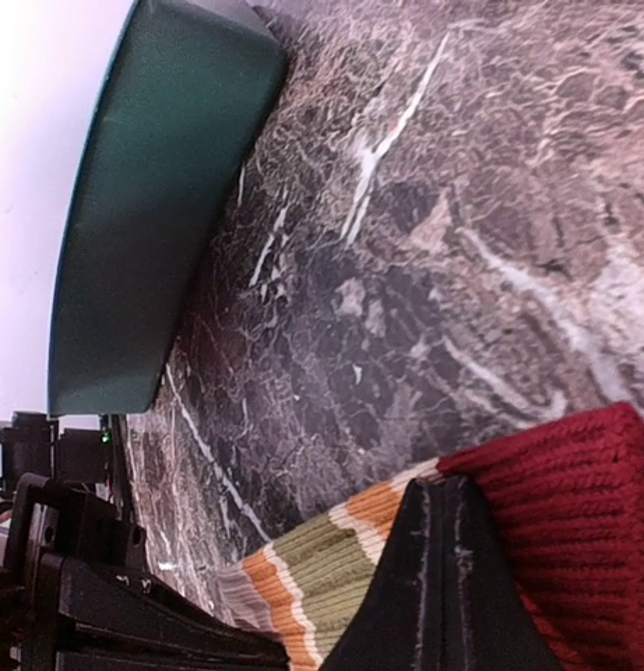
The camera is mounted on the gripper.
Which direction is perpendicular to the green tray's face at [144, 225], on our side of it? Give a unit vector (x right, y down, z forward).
x=0.39, y=0.72, z=-0.58
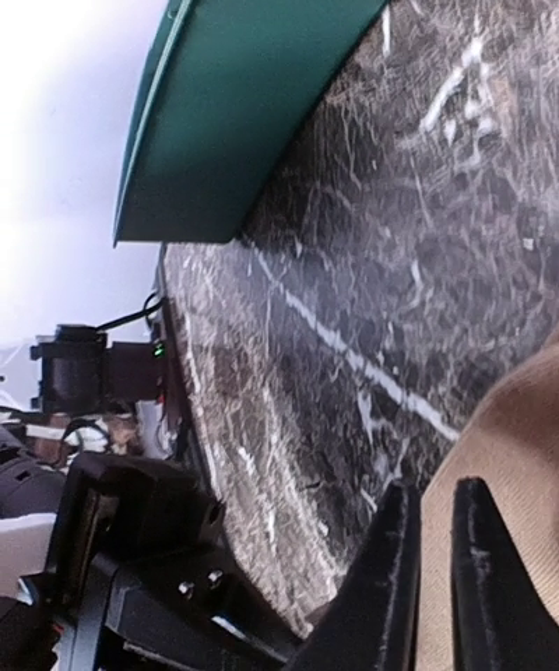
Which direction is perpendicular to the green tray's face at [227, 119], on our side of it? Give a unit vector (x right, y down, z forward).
x=0.24, y=0.90, z=-0.37
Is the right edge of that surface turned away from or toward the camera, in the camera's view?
away
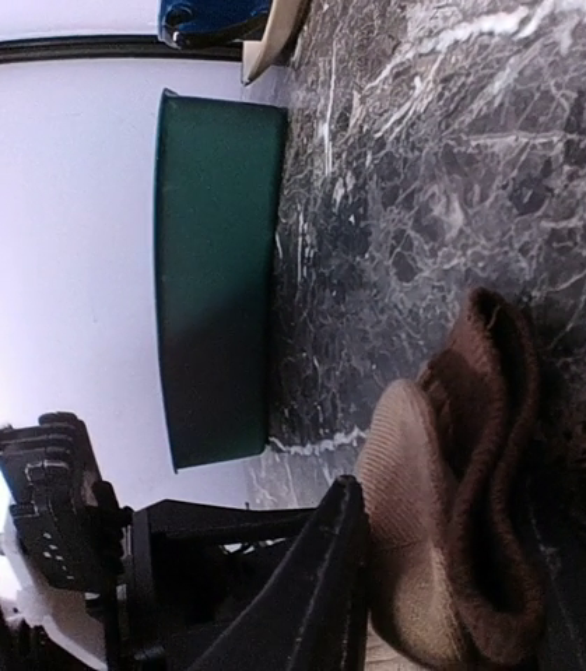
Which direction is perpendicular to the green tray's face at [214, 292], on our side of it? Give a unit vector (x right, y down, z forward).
x=0.32, y=0.44, z=-0.84
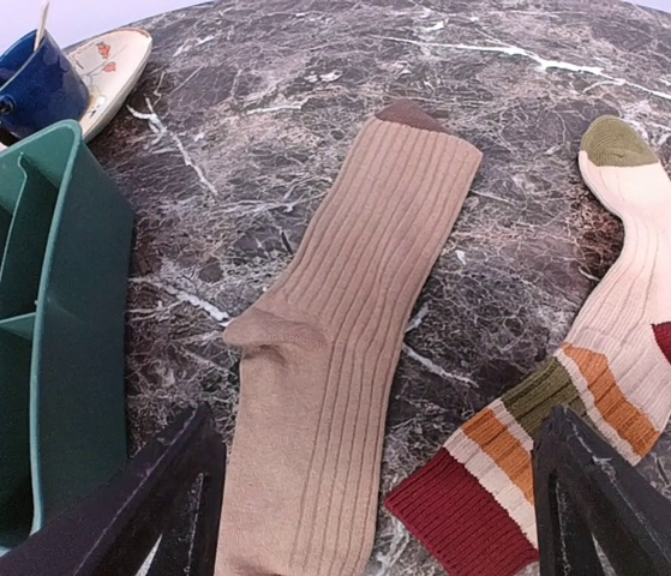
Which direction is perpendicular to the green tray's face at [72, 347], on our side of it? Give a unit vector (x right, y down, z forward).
x=0.99, y=-0.14, z=0.00
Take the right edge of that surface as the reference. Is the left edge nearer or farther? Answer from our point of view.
nearer
